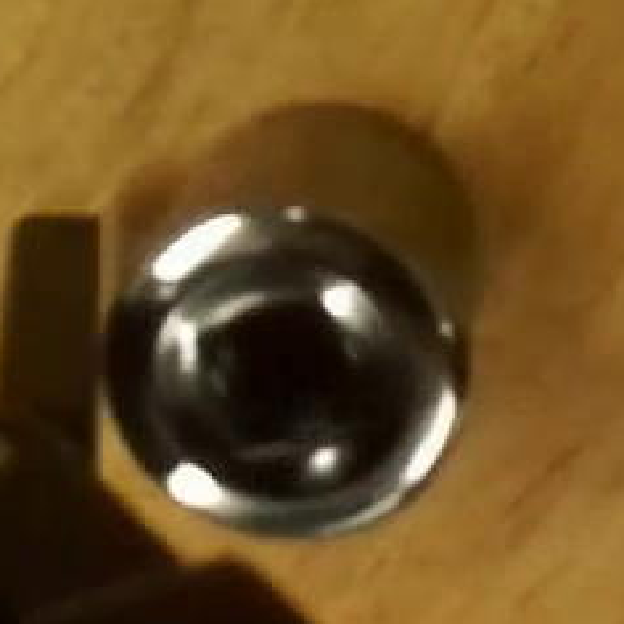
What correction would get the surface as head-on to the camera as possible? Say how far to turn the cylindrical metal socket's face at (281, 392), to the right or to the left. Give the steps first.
Normal (right, down, forward): (-0.06, 0.40, -0.91)
Result: Turn it 5 degrees right
